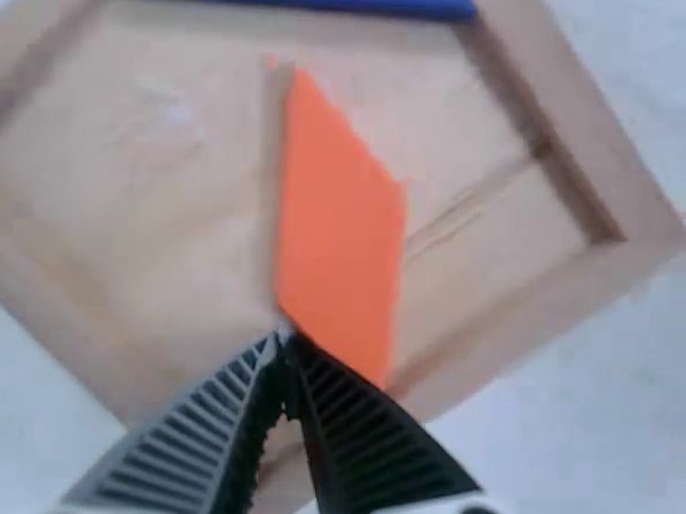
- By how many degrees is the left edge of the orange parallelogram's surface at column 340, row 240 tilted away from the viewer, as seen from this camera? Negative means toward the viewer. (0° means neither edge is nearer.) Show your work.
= Normal (right, down, forward): (0.00, 0.27, -0.96)
Result: 0
